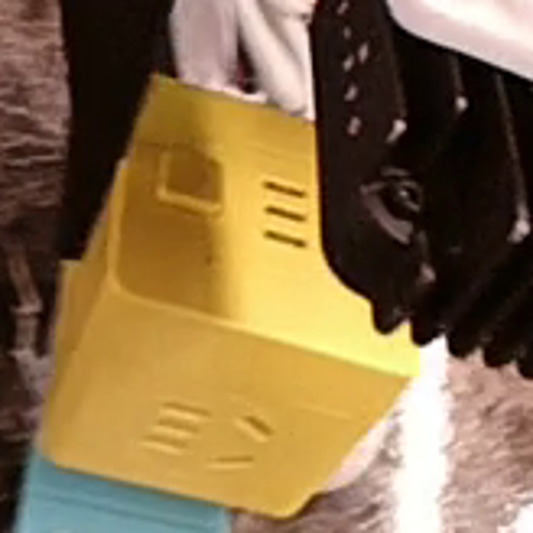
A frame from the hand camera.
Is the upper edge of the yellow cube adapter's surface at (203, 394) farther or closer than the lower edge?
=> Closer.
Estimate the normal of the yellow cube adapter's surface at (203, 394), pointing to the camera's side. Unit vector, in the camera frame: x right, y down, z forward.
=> [-0.01, 0.76, -0.65]
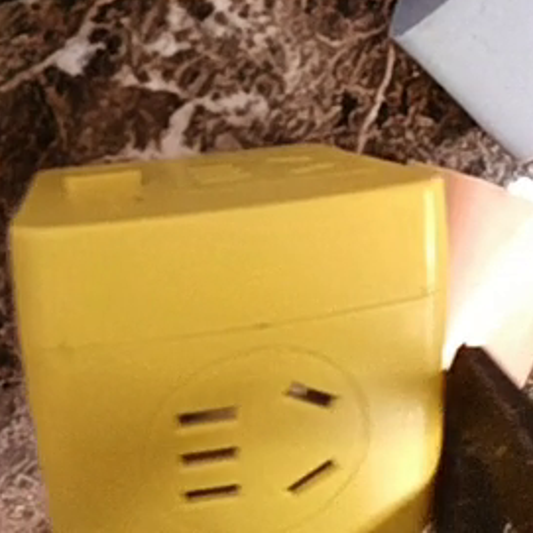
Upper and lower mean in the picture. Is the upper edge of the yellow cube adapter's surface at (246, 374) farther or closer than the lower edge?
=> Closer.
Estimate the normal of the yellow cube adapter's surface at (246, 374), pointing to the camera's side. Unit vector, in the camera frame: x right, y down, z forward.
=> [0.28, 0.27, -0.92]
